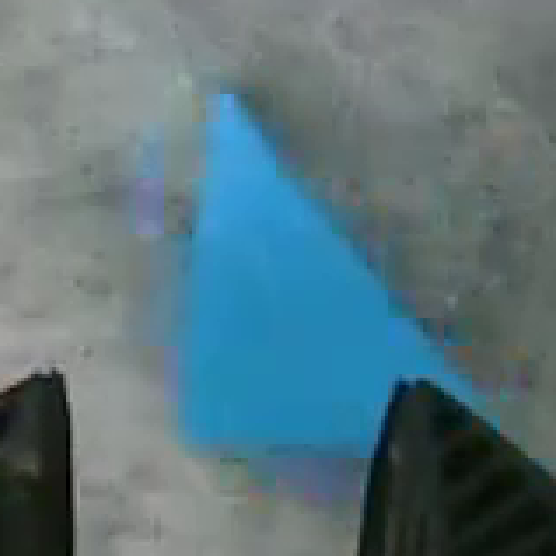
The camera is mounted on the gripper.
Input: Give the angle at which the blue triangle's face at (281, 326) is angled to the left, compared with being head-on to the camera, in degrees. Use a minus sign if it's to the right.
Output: -3
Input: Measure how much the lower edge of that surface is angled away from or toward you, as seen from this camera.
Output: 5 degrees away from me.
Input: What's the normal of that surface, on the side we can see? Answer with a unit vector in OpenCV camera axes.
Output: [0.05, 0.06, -1.00]
